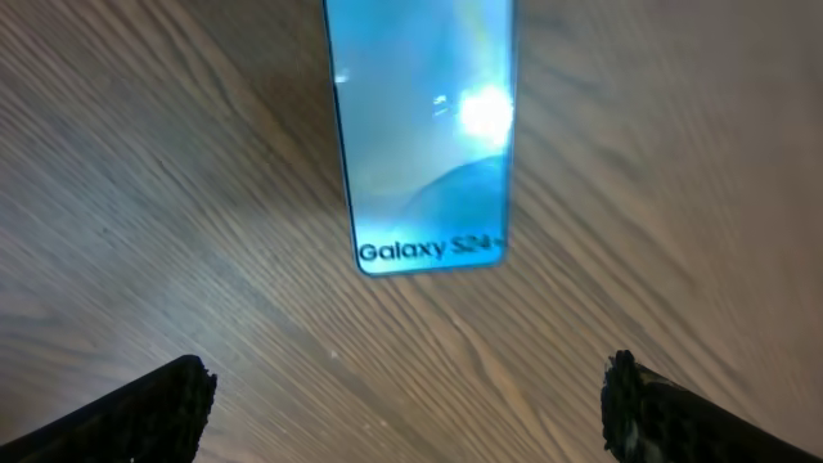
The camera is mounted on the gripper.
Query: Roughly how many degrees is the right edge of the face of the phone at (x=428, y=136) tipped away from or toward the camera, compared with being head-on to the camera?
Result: 6° away
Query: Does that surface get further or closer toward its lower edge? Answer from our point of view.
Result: further
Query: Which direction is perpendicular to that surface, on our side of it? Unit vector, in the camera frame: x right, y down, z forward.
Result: [0.07, 0.42, -0.91]
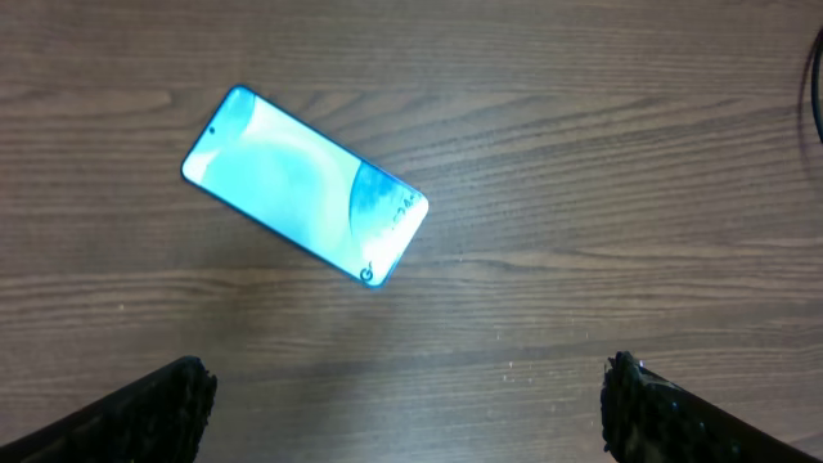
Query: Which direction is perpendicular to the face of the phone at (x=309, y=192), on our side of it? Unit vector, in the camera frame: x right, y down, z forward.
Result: [0.13, -0.02, -0.99]
